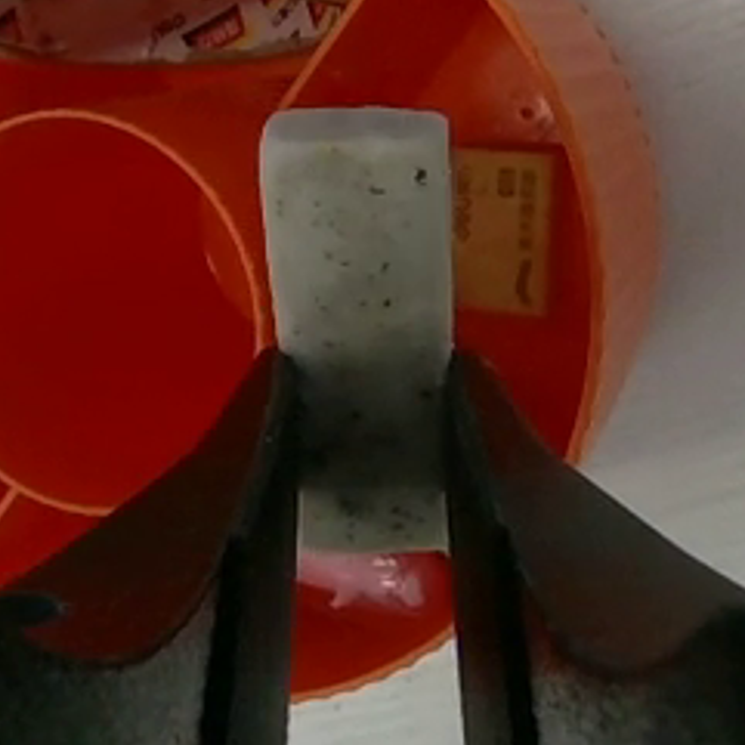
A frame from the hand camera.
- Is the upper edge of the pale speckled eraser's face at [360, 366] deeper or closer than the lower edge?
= Closer
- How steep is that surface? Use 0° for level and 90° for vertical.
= 22 degrees
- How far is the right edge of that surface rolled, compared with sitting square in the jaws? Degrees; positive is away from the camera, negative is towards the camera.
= 1
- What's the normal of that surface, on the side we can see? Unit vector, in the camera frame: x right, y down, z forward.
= (0.01, 0.39, -0.92)
